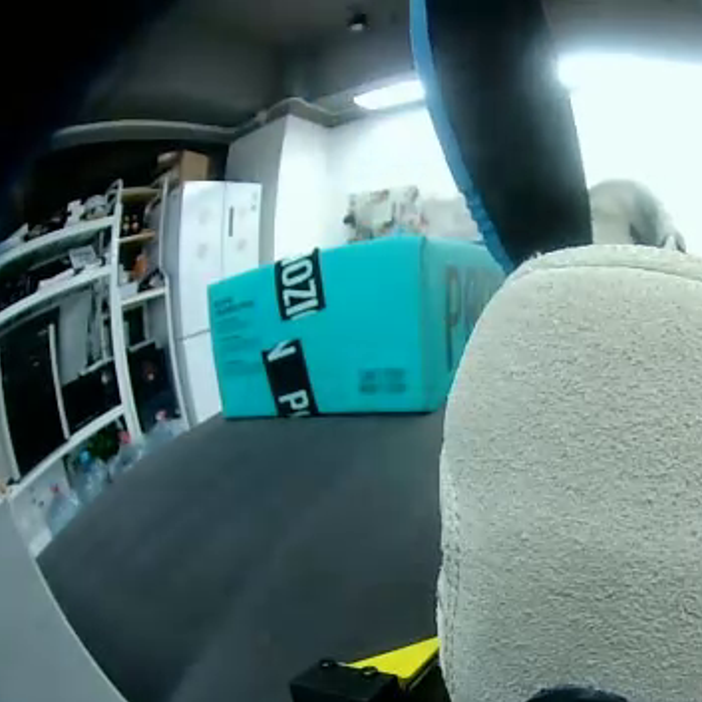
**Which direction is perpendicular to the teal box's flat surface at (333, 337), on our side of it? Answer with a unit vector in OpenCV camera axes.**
x=-0.51, y=0.21, z=-0.83

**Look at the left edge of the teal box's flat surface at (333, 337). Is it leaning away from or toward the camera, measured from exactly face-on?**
Away.

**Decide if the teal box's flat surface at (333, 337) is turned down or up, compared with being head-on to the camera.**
Down.

